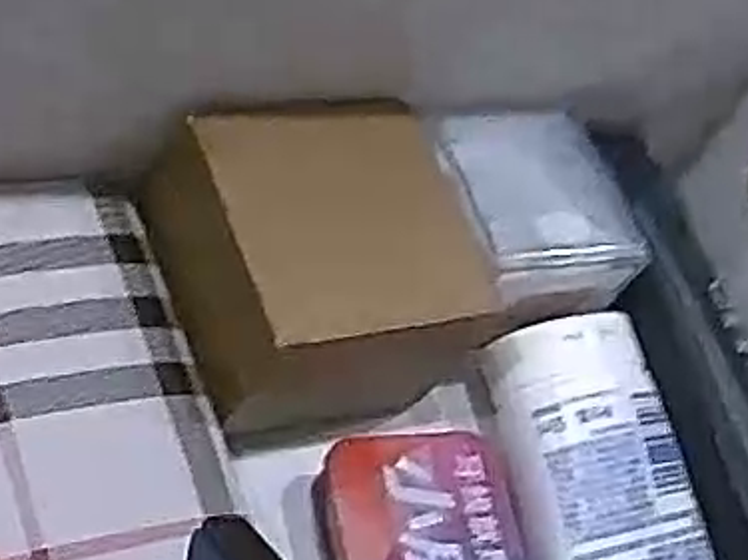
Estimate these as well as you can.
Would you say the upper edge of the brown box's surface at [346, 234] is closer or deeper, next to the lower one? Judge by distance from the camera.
deeper

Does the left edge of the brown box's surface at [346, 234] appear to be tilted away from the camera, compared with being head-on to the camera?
no

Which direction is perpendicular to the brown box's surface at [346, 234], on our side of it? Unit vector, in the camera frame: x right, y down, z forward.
x=0.43, y=-0.48, z=-0.76

